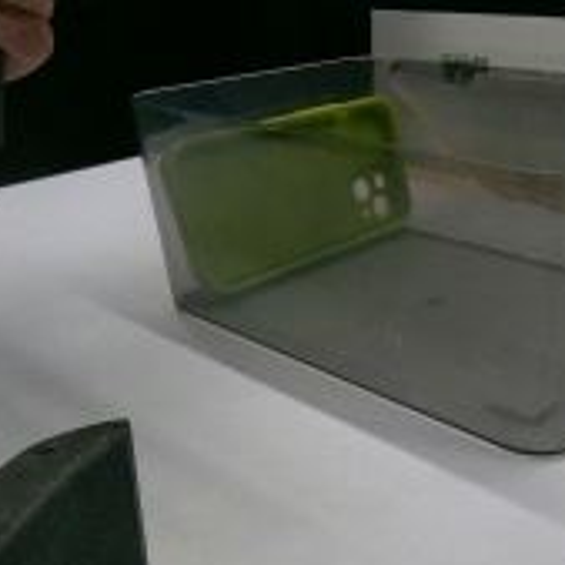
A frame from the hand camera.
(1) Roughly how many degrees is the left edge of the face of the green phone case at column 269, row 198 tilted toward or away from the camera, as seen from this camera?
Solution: 51 deg away
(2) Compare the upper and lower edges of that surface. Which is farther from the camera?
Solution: lower
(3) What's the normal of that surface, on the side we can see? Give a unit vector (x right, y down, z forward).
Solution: x=-0.74, y=0.33, z=-0.58
